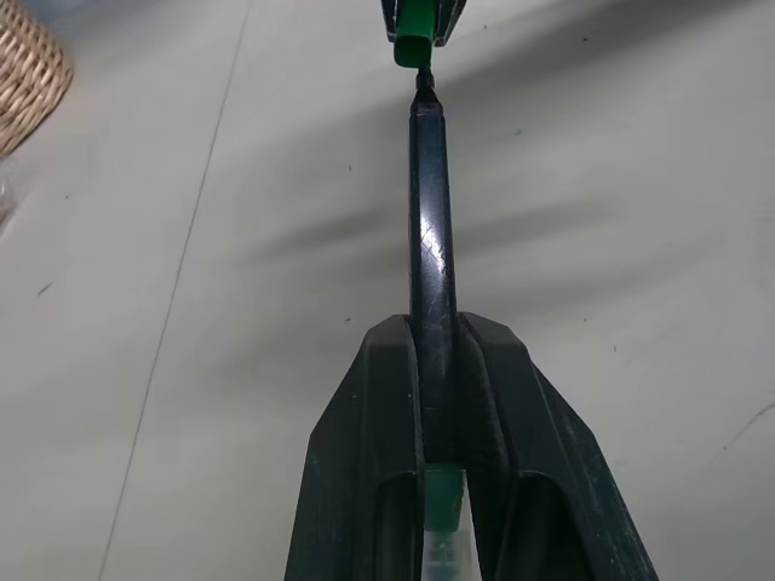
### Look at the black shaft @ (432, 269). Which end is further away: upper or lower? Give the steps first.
Ends: lower (440, 462); upper (423, 70)
Axis, upper to lower (right, down, forward): [0.00, 0.91, -0.41]
Result: upper

